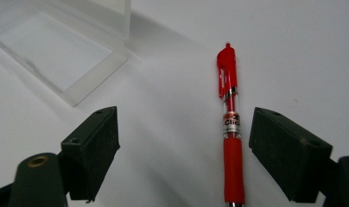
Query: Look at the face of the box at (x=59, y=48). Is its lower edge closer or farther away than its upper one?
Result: Closer.
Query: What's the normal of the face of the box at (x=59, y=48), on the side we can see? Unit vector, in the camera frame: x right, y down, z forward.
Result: x=-0.05, y=-0.52, z=-0.85
